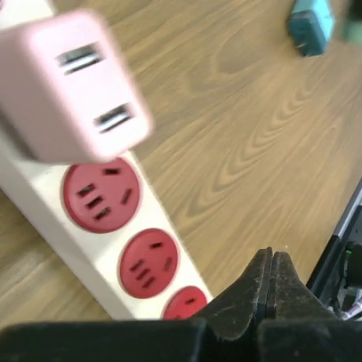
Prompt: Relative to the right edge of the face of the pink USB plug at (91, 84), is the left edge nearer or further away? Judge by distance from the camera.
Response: Nearer.

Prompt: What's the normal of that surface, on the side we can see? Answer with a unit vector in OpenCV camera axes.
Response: [0.68, 0.03, -0.74]

